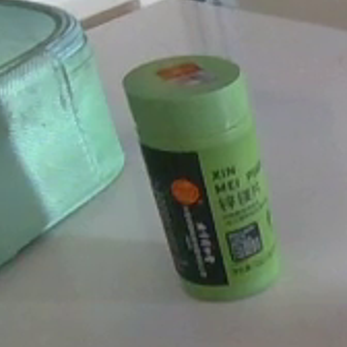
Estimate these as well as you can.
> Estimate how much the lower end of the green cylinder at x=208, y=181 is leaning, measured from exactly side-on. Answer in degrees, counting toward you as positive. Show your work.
Ends: lower x=236, y=298; upper x=179, y=56
Axis, upper to lower (right, down, forward): [0.19, 0.89, 0.42]
Result: -26
